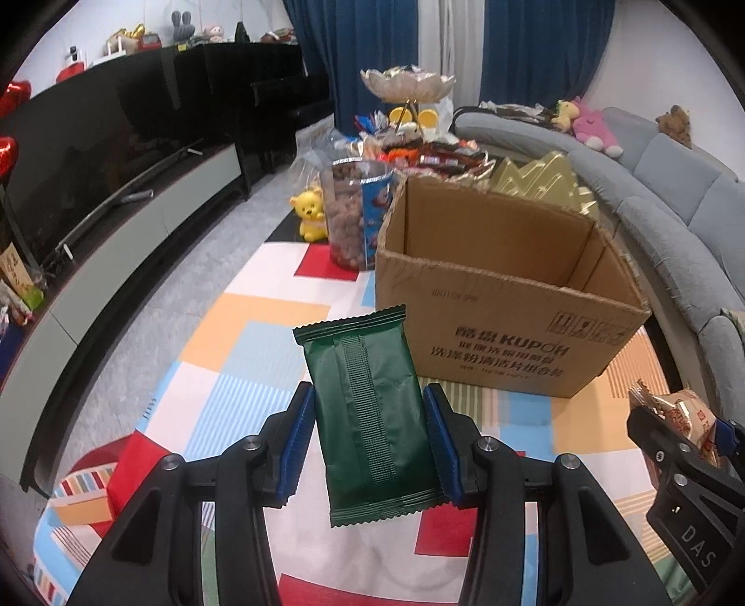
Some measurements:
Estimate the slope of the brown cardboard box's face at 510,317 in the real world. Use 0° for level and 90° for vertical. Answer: 88 degrees
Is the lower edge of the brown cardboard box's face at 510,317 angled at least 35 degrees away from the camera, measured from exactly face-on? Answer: yes
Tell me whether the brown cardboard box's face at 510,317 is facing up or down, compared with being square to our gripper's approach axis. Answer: down
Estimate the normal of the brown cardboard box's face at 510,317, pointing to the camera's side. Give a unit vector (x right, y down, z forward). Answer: x=-0.25, y=0.72, z=-0.65
